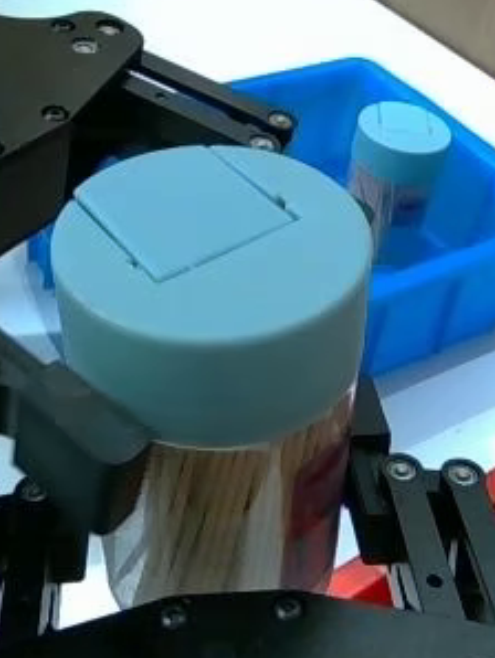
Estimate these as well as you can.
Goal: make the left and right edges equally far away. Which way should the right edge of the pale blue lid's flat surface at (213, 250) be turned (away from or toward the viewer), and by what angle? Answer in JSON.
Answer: {"turn": "toward", "degrees": 1}
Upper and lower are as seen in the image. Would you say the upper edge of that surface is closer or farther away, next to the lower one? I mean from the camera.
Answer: farther away
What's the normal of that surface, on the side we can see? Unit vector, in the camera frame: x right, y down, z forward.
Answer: [0.04, -0.70, -0.72]
